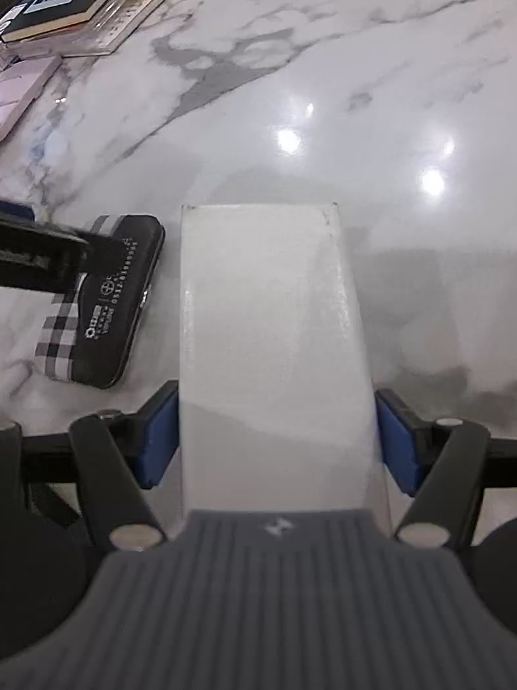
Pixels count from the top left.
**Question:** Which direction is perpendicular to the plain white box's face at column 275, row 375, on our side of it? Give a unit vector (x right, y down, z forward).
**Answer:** (0.00, -0.37, -0.93)

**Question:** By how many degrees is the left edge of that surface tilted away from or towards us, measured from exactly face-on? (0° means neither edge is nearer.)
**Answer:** 2° towards us.

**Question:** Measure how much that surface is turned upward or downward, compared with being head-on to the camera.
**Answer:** 18° upward.

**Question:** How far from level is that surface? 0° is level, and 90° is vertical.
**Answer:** 17°.

